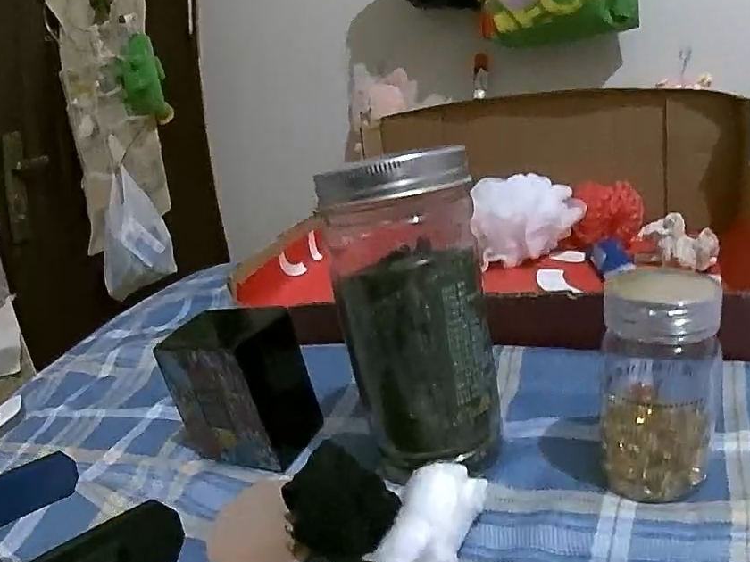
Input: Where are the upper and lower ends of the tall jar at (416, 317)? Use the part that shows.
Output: (398, 152) and (446, 481)
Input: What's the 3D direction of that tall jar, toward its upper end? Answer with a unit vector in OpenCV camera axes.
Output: x=-0.17, y=-0.95, z=-0.26
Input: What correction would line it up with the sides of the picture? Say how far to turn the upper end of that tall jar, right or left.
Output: Turn it 8° right
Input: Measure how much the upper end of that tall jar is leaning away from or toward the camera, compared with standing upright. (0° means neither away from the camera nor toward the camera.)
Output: 1° away from the camera
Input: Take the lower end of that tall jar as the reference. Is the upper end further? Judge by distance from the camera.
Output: No
